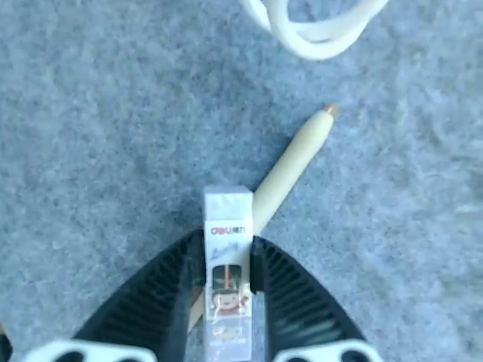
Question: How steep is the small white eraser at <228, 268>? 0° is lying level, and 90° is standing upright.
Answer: 10 degrees

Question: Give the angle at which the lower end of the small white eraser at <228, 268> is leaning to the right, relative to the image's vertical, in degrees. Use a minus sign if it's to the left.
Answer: -2

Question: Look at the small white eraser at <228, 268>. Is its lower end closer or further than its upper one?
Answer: further

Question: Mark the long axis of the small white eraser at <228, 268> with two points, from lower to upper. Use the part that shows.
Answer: <224, 361> and <231, 186>

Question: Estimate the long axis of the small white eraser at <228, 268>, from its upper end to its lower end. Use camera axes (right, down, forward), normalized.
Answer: [-0.04, 0.99, 0.15]

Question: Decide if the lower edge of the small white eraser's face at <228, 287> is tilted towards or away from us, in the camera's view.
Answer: away

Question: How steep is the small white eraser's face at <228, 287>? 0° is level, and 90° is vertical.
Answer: 13 degrees

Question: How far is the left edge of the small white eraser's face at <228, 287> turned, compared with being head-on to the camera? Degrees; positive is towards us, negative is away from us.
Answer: 6

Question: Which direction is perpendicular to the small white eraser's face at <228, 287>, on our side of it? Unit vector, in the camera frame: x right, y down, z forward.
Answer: [0.12, 0.16, -0.98]

